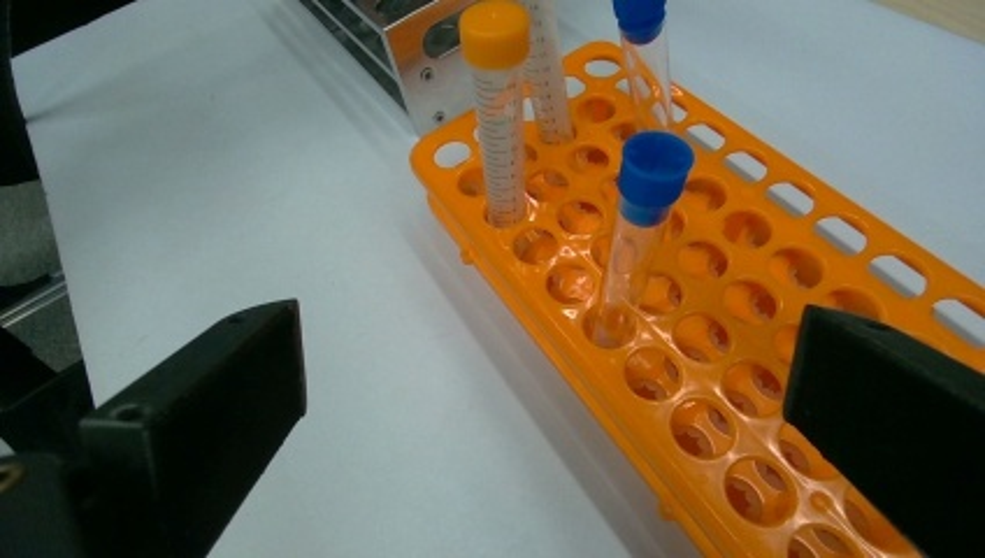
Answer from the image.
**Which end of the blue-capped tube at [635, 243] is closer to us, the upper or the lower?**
the upper end

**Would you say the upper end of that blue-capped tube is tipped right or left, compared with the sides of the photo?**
right

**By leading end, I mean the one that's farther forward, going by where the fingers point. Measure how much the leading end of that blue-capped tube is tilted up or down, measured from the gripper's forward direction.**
49 deg down

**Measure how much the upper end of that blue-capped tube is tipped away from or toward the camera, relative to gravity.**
2 deg away from the camera

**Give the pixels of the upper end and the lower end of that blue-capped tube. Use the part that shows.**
[667, 133] and [604, 347]

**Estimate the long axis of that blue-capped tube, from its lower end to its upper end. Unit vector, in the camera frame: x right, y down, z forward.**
x=-0.07, y=-0.52, z=-0.85

